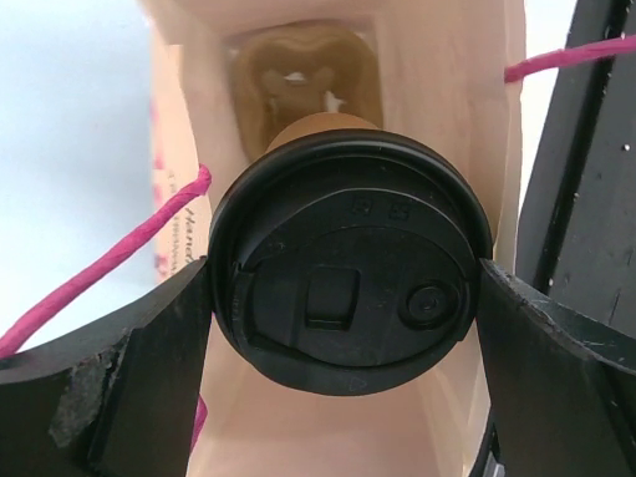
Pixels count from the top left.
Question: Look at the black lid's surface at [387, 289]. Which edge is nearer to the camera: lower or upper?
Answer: Upper

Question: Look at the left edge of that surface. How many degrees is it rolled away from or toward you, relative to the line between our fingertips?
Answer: Toward by 8 degrees

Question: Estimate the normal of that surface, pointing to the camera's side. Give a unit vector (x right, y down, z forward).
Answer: [0.07, 0.43, -0.90]

